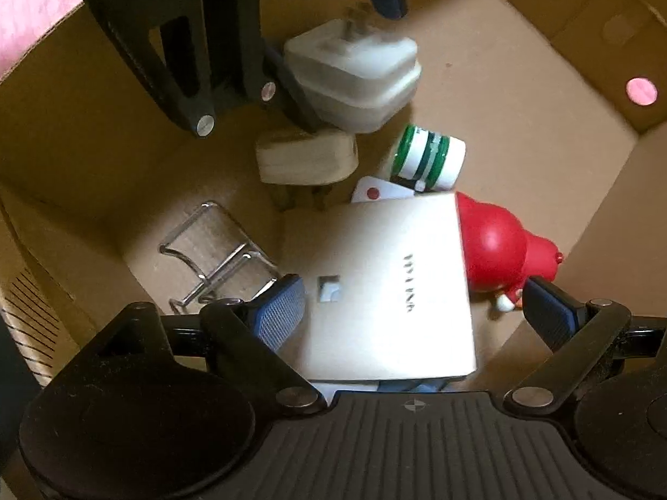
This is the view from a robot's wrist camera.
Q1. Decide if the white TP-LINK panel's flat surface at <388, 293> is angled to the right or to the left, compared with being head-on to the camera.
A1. Left

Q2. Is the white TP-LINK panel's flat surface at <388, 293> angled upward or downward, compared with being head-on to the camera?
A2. Up

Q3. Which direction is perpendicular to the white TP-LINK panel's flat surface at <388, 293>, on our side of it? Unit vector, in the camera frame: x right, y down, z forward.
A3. x=-0.32, y=-0.31, z=-0.90

